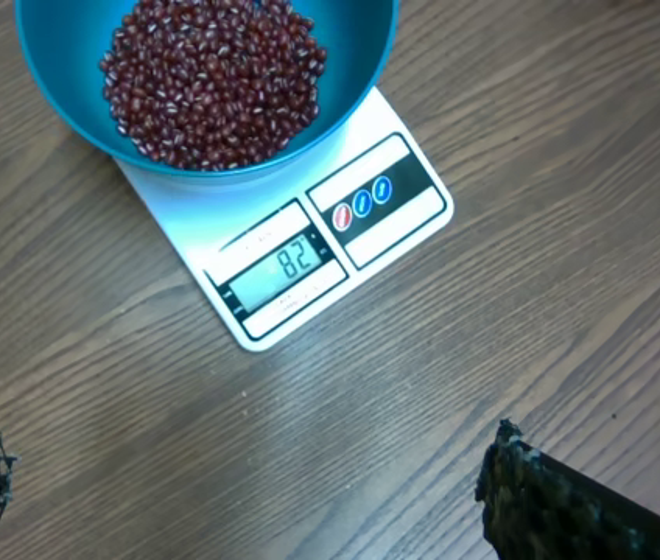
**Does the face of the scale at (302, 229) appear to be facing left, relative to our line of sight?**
no

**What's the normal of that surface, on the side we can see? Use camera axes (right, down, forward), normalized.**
[0.22, -0.04, -0.97]

